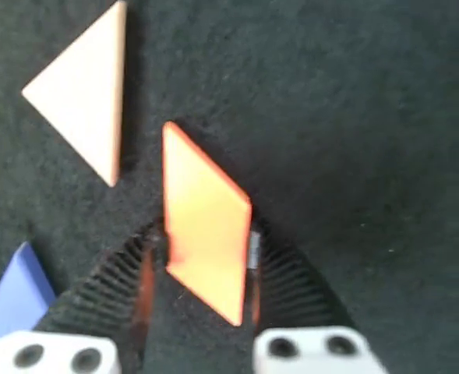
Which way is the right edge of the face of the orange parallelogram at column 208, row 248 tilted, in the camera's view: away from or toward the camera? Toward the camera.
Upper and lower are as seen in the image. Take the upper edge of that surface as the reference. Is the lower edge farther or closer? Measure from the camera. Farther.
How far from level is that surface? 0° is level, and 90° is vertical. 8 degrees.
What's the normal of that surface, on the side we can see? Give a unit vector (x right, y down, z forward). [-0.09, 0.44, -0.89]
